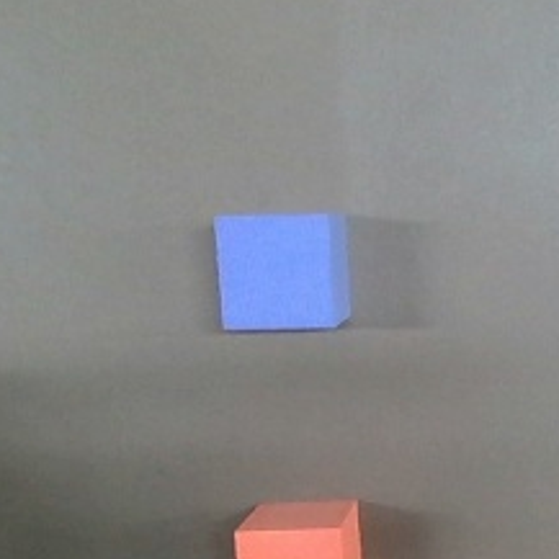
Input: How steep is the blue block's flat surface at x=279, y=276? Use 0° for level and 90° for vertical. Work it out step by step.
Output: Normal (right, down, forward): x=-0.23, y=0.09, z=-0.97
Up: x=-0.24, y=0.08, z=-0.97
Result: 0°
